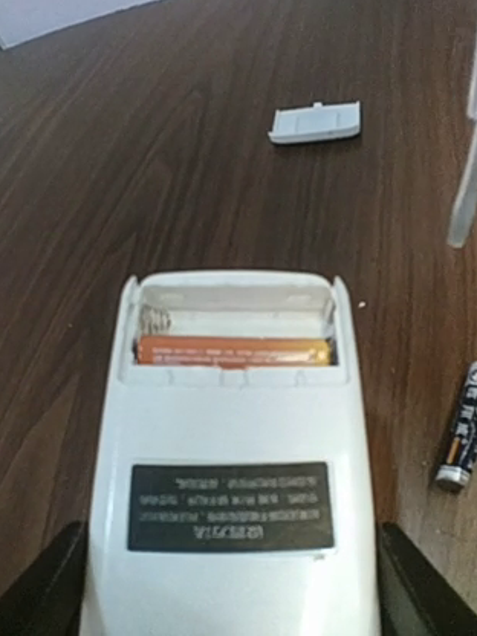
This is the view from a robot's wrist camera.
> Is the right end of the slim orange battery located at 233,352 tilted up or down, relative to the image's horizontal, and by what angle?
Down by 1°
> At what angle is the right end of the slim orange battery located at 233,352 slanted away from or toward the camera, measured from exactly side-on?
0°
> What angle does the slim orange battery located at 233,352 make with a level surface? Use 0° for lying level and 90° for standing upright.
17°
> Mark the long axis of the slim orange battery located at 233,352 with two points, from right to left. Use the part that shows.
331,352 and 136,350
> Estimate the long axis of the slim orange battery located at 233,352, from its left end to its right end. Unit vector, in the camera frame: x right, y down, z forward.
[1.00, 0.01, 0.01]
